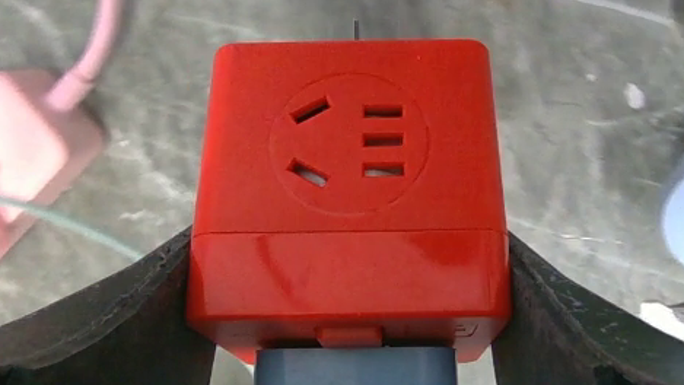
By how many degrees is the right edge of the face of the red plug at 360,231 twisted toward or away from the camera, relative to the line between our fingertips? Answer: 1° toward
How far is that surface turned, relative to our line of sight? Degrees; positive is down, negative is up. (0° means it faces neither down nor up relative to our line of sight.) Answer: -15
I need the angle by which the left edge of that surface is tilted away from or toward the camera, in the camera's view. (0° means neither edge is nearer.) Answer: 3° away
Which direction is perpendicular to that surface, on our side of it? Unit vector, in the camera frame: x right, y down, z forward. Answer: x=-0.08, y=-0.31, z=-0.95
